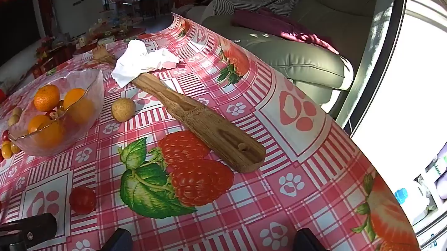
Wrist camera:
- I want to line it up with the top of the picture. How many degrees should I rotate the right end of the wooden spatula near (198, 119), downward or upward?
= turn it upward by 37°
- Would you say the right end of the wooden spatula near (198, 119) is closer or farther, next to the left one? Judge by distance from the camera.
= closer
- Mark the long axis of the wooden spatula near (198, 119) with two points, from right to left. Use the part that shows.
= (259, 167) and (136, 75)
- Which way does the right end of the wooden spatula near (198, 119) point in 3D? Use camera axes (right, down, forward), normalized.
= (0.68, 0.49, -0.55)
